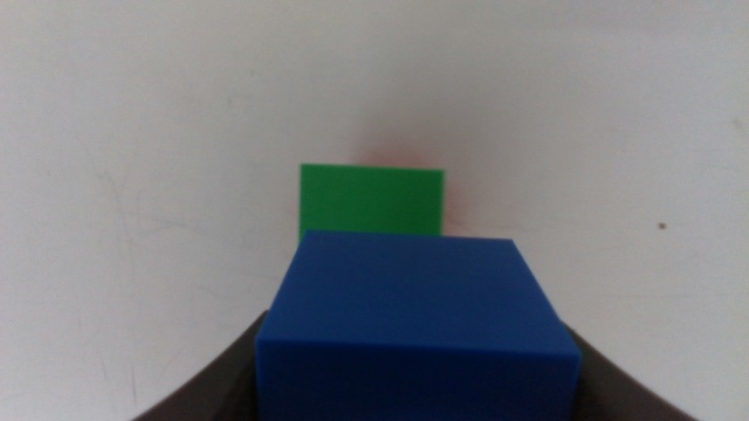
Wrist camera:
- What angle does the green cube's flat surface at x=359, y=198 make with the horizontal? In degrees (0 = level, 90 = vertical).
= 14 degrees
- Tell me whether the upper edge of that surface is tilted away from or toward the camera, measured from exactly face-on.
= away
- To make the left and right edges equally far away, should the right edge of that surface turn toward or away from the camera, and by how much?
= turn it toward the camera by 4 degrees
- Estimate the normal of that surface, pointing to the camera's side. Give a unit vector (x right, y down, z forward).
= (0.09, -0.15, -0.98)
